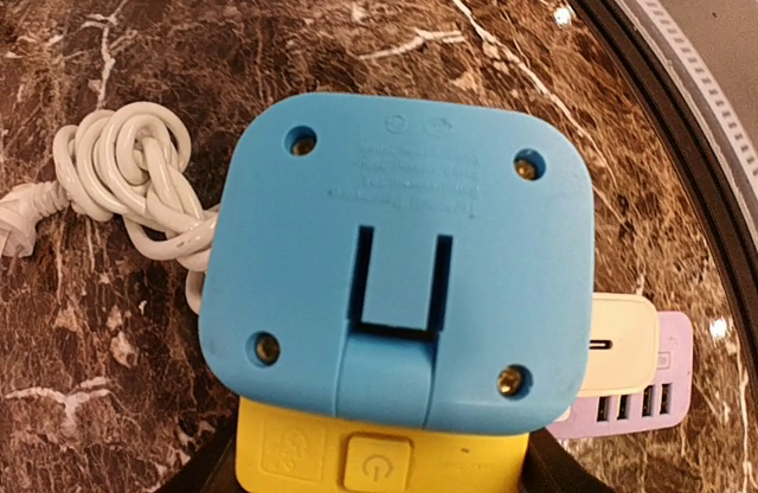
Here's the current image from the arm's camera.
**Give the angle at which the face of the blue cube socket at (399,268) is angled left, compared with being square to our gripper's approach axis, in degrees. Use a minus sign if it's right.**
4

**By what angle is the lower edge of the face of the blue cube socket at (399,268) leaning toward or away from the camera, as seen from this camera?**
7 degrees toward

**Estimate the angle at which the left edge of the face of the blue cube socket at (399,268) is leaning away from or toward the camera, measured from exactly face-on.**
0 degrees

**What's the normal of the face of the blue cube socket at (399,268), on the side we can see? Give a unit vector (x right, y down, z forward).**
x=-0.06, y=-0.18, z=-0.98

